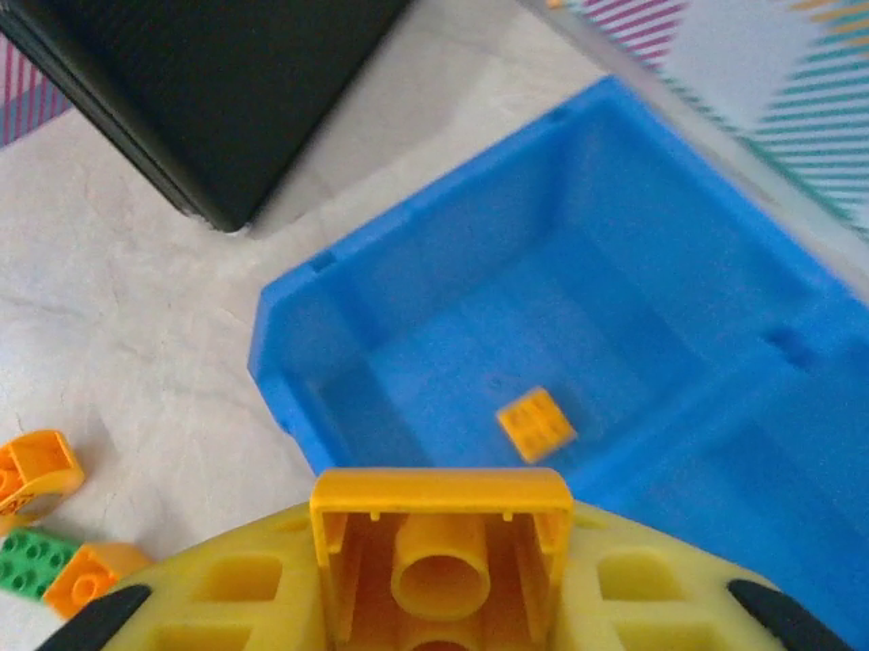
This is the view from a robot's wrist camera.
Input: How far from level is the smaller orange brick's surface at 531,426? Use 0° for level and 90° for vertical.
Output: 2 deg
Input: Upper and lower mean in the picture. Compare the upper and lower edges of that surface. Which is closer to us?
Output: Lower
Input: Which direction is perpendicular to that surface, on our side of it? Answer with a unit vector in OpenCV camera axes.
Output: [-0.09, -0.32, -0.94]
